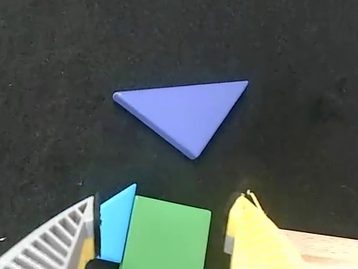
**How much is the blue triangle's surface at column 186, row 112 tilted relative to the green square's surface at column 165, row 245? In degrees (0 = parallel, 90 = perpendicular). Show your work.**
Normal (right, down, forward): (0.27, -0.22, -0.94)
Other normal: (0.30, -0.21, -0.93)
Result: 2°.

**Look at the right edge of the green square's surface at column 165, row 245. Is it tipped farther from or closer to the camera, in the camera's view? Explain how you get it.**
Normal (right, down, forward): (0.30, -0.21, -0.93)
Result: Farther.

